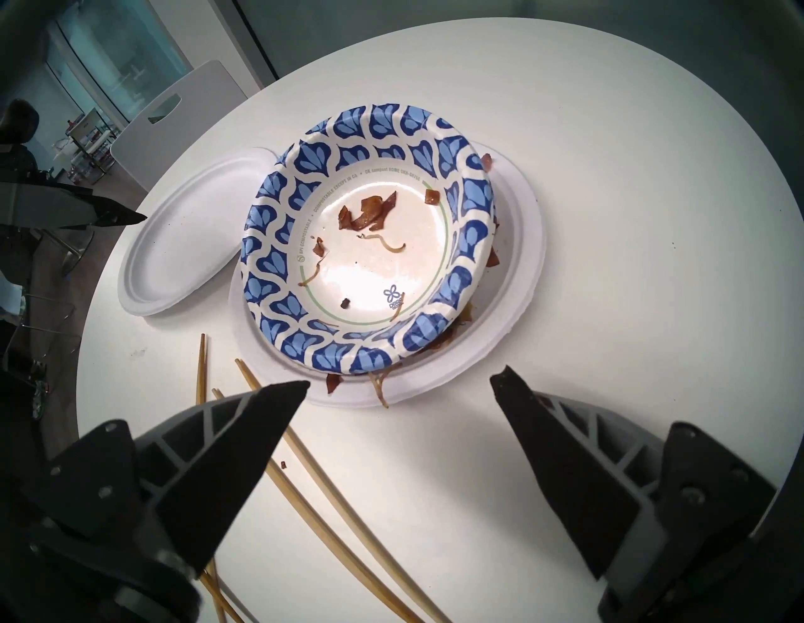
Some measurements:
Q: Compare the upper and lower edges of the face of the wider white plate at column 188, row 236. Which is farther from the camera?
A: upper
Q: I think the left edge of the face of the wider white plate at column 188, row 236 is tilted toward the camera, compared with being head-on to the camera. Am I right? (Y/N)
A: N
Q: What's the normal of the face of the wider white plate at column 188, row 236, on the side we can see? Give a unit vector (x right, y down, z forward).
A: (-0.26, -0.45, -0.85)
